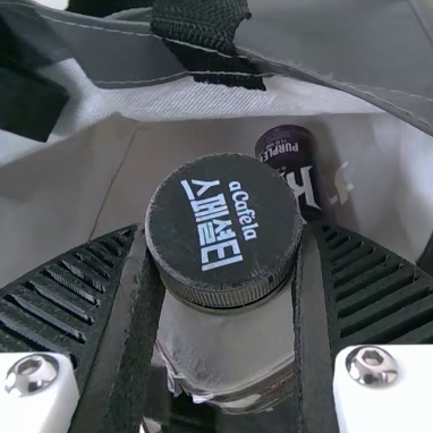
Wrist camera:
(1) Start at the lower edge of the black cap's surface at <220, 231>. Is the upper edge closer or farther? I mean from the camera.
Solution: Farther
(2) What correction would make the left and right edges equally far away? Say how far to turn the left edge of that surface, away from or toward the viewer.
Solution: Turn it 6 degrees toward the viewer
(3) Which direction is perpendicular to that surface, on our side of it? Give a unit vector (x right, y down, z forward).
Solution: [-0.10, -0.49, -0.87]
